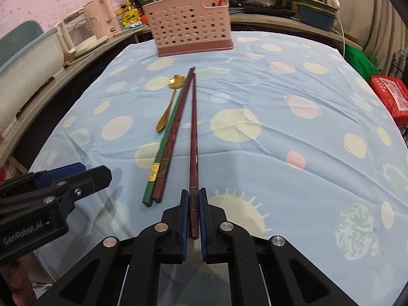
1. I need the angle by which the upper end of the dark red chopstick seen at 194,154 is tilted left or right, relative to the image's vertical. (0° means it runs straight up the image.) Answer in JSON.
{"direction": "none", "degrees": 0}
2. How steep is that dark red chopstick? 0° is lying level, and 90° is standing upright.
2 degrees.
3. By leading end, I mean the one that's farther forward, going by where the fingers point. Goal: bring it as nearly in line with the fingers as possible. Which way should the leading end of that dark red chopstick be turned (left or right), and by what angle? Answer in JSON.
{"turn": "none", "degrees": 0}
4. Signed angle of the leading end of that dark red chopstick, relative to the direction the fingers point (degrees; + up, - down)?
36
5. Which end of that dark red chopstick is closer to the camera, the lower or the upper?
Lower.
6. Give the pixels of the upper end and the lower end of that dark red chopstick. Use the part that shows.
194,67 and 194,240
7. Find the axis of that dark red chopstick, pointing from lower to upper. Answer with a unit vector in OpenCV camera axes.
[-0.04, -0.78, 0.63]
